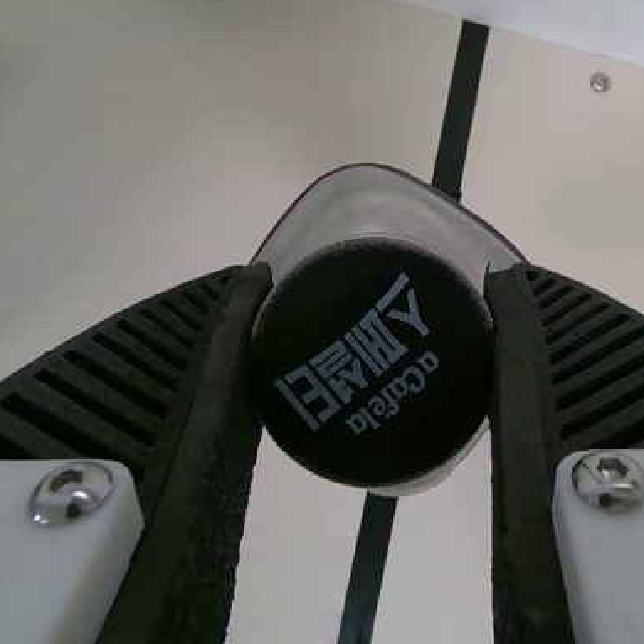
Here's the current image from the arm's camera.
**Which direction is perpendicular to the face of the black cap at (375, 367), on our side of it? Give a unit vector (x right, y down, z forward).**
x=-0.15, y=0.25, z=-0.96

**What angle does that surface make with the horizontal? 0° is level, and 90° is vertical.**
19 degrees

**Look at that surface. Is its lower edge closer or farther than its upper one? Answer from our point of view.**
Farther

